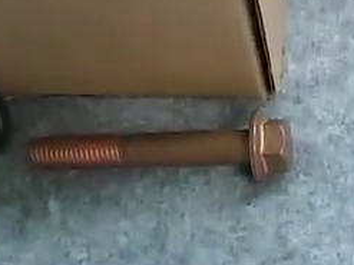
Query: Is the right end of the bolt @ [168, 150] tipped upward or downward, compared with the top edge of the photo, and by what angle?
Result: up by 2°
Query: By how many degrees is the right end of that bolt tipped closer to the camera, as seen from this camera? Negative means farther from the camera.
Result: 19
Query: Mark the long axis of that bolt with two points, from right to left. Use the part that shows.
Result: [292, 146] and [30, 155]
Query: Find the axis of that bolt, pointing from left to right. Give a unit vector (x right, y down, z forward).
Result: [0.95, -0.06, -0.30]
